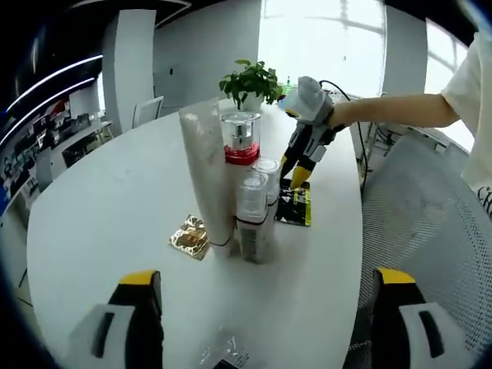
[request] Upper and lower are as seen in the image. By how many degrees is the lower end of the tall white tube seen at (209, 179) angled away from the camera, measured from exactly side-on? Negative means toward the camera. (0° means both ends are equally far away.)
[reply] 34
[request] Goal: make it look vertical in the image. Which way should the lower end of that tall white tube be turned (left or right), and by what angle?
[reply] Turn it left by 10°.
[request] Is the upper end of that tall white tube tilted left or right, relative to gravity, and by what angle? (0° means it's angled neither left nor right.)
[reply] Left by 1°.
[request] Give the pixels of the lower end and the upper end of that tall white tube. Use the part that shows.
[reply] (226, 255) and (200, 101)
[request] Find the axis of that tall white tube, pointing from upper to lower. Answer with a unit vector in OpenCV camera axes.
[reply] x=0.05, y=0.86, z=0.51
